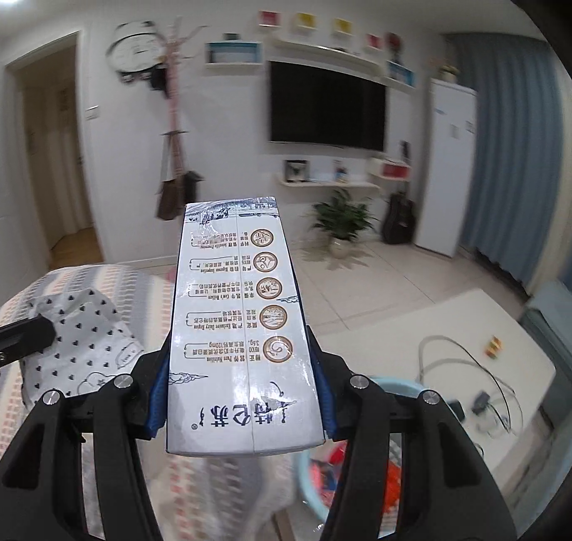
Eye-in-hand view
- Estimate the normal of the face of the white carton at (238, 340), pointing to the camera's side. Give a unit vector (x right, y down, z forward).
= (0.10, -0.60, -0.79)
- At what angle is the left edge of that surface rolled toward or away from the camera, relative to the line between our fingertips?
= away by 2 deg
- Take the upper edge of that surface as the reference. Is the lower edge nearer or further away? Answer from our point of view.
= nearer
